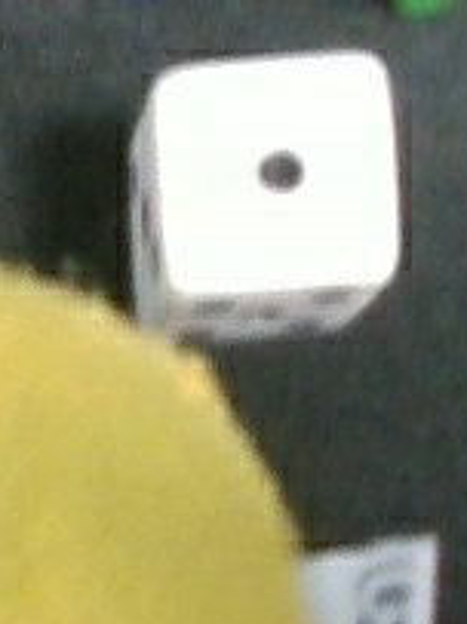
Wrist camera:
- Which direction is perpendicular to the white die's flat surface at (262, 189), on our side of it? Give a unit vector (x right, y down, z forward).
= [0.15, -0.23, -0.96]
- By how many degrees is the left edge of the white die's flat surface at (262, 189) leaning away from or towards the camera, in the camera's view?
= Towards the camera by 10°
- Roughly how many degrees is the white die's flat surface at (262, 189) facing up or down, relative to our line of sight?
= Up by 17°
